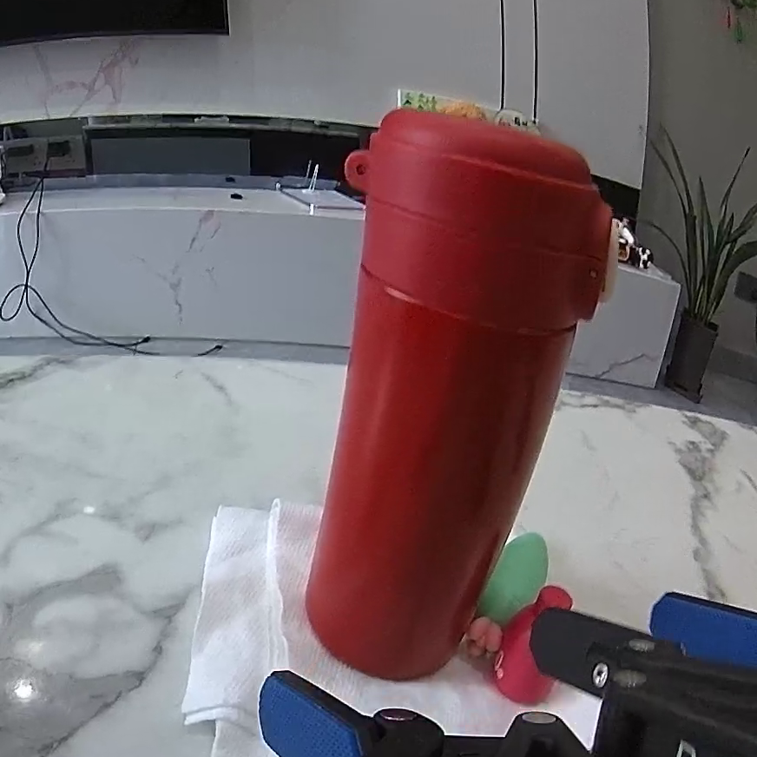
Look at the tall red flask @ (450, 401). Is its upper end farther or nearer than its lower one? nearer
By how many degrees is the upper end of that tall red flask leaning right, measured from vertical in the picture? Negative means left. 14
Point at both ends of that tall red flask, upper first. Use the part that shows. (498, 125) and (358, 669)
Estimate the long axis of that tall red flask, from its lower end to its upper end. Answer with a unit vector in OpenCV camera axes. x=0.20, y=-0.89, z=-0.41
